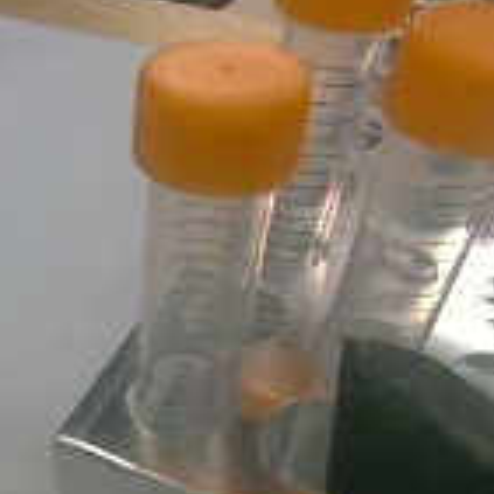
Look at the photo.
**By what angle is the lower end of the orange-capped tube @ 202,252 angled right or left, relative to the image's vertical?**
7 degrees left

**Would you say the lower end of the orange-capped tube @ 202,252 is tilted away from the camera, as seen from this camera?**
yes

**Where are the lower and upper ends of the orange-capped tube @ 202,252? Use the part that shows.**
178,441 and 229,42

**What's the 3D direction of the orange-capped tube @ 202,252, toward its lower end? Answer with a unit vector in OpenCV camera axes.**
x=-0.13, y=0.79, z=0.59

